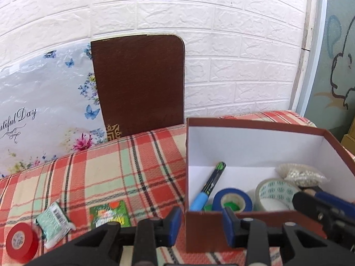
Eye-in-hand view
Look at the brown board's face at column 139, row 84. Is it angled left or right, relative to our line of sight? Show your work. Normal (right, down, forward): [0.37, 0.42, -0.83]
Result: right
